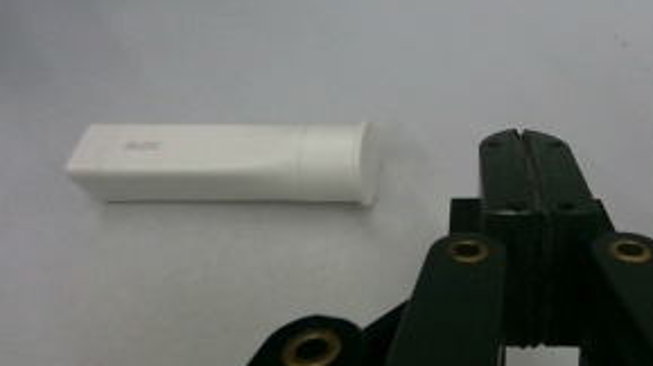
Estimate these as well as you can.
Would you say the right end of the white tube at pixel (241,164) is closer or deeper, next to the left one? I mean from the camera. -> Closer.
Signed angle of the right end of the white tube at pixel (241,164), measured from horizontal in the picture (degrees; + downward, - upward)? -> 0
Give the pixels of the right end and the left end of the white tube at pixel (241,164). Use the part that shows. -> (378,163) and (66,165)
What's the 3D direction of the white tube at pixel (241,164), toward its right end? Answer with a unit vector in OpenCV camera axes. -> [0.95, 0.00, -0.30]
